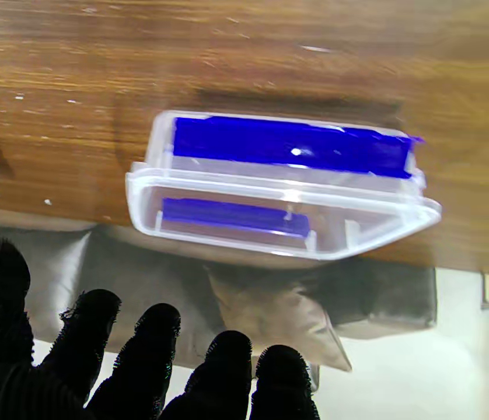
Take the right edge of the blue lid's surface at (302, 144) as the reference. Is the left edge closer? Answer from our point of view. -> Yes.
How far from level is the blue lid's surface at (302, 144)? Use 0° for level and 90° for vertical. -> 77 degrees.
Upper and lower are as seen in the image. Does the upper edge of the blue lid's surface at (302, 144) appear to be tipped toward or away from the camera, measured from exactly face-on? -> Away.
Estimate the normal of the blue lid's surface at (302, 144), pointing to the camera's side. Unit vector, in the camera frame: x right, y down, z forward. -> [0.22, -0.14, -0.96]
